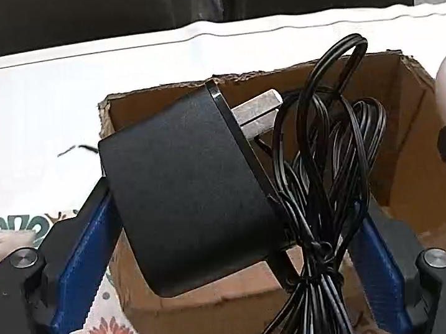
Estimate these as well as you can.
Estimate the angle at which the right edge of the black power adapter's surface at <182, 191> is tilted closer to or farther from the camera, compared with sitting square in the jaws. 7° closer
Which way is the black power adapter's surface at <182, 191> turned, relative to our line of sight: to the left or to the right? left
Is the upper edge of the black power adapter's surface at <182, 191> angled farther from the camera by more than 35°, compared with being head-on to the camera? nope
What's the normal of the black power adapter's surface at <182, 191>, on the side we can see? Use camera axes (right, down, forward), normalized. x=-0.13, y=-0.32, z=-0.94
